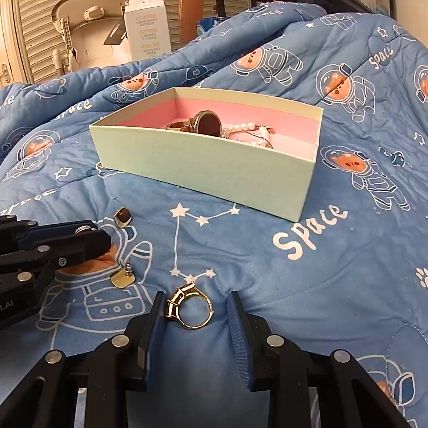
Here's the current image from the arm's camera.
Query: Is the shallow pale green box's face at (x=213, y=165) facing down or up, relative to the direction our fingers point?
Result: down
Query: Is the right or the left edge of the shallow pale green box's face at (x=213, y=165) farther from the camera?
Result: left
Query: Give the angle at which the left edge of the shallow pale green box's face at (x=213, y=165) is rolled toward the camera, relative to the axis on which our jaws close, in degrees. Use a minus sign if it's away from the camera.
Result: -29
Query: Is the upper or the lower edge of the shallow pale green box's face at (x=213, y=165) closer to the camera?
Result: upper
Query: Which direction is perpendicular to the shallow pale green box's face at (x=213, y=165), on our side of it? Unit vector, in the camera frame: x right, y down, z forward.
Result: x=-0.44, y=0.61, z=-0.66
